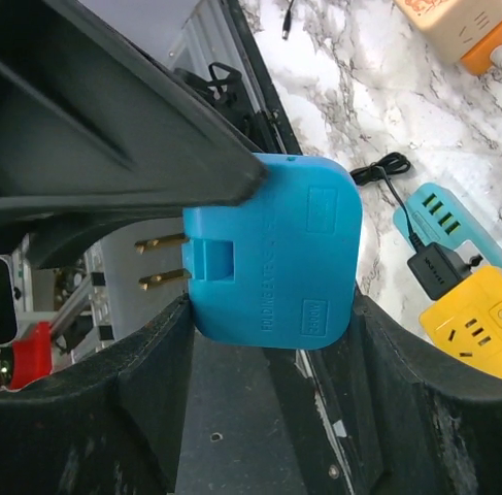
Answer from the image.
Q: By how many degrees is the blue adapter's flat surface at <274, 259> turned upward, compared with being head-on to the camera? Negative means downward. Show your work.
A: Normal (right, down, forward): (-0.16, 0.33, -0.93)
Result: -21
